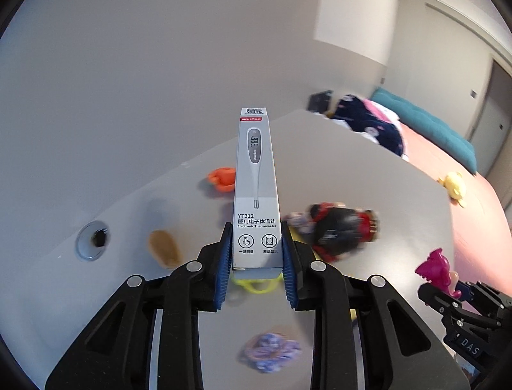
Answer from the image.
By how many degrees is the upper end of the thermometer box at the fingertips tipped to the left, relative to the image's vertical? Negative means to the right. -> 1
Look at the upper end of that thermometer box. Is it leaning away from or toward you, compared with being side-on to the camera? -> Away
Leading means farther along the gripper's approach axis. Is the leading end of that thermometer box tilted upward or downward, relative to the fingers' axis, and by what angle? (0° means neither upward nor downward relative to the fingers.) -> Up by 36°
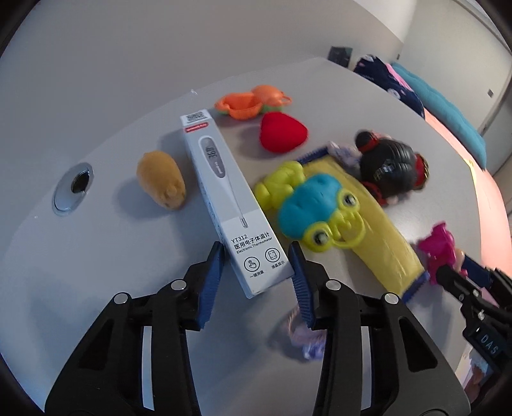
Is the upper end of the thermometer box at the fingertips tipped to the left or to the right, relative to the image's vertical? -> Left
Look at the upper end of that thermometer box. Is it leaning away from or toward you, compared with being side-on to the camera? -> Away
